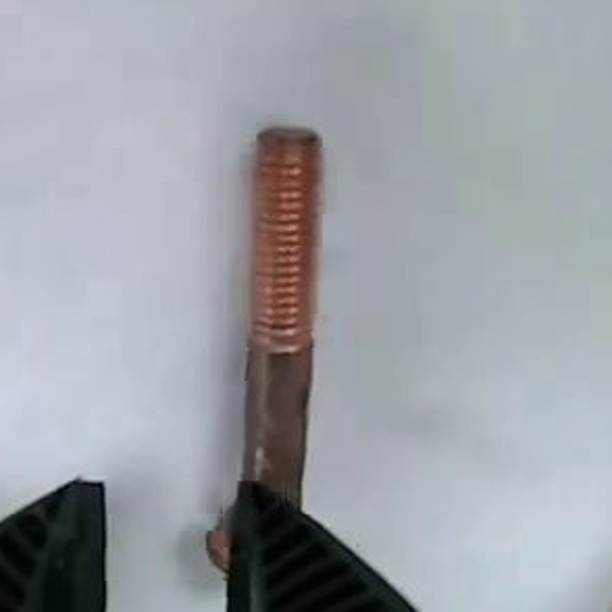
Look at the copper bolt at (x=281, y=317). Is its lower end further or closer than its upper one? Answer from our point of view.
Further

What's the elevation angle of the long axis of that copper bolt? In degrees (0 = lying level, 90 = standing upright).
3°

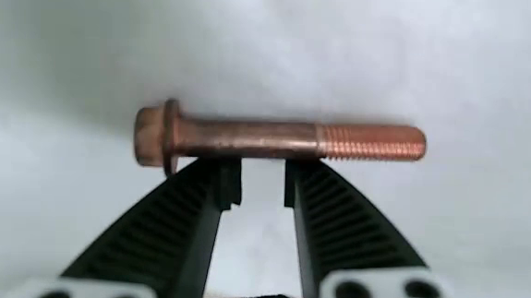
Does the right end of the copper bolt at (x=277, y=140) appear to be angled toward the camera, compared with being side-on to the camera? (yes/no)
No

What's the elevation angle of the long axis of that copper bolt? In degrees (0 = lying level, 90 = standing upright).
4°

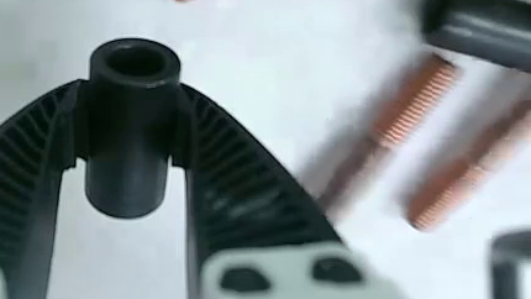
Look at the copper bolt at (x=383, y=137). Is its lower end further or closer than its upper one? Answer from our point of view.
Further

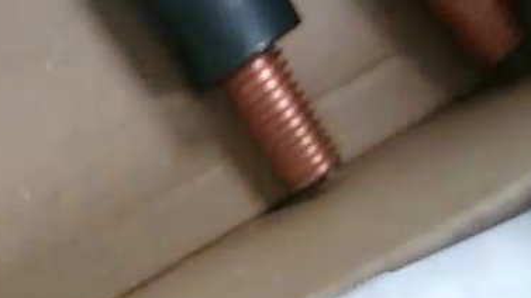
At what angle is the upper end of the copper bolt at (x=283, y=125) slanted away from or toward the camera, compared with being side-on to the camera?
Toward the camera by 3°

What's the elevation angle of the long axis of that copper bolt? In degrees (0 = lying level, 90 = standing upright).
1°

